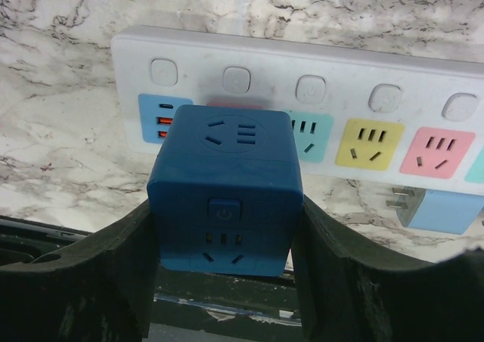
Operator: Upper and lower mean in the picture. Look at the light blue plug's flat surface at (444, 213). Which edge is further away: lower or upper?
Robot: lower
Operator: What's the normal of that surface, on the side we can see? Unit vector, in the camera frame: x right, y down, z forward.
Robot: (-0.12, 0.58, -0.81)
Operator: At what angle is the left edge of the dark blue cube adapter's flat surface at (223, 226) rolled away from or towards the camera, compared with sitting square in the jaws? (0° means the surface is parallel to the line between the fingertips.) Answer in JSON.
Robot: {"direction": "away", "degrees": 1}
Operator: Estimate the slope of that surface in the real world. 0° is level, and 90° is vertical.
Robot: 4 degrees
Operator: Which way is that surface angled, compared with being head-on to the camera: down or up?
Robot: down
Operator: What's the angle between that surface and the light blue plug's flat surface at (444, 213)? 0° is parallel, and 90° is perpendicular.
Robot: 5 degrees
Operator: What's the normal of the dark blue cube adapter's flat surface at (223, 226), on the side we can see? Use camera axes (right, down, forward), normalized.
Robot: (-0.03, 0.57, -0.82)
